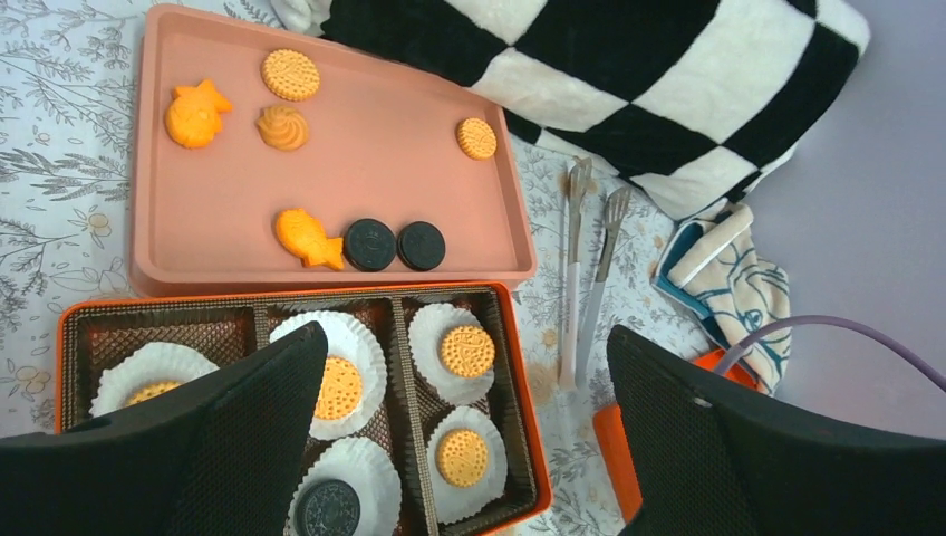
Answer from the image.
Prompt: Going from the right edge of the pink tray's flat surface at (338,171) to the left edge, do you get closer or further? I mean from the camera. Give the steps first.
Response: Normal (right, down, forward): x=0.53, y=-0.28, z=-0.80
Result: Closer.

